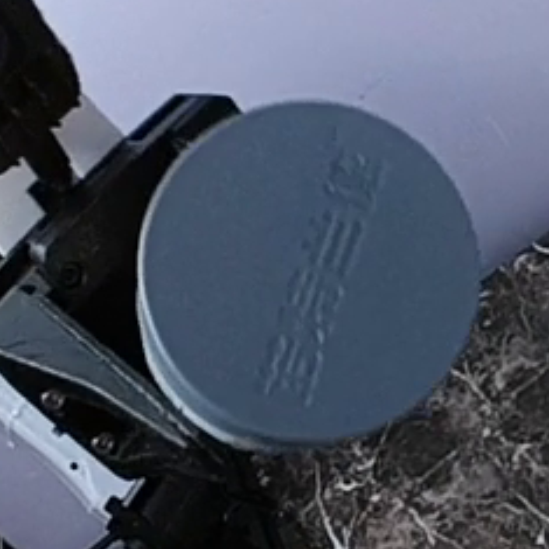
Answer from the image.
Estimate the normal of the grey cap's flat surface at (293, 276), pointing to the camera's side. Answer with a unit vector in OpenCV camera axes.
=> [0.13, -0.24, -0.96]
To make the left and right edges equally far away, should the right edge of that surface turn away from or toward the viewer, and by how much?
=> Turn it toward the viewer by 9 degrees
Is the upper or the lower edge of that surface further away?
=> Upper
